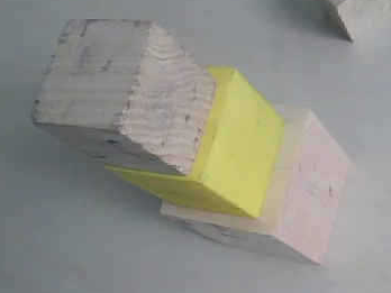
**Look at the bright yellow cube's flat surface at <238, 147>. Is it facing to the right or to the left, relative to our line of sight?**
Right.

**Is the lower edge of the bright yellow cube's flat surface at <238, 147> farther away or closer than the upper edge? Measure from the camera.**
Farther away.

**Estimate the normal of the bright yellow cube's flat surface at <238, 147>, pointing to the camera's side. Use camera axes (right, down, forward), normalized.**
[0.78, 0.08, -0.62]

